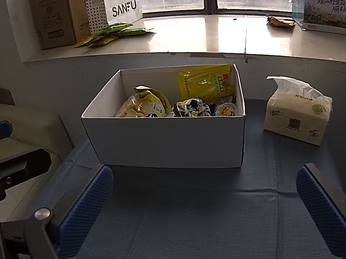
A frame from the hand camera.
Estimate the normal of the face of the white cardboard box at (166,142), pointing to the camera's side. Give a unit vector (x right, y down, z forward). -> (-0.15, 0.63, -0.76)
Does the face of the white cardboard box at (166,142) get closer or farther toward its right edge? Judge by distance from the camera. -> closer
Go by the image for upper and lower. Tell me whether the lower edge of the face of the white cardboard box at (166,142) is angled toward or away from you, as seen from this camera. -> away
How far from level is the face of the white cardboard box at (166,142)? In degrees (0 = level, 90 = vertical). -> 89°
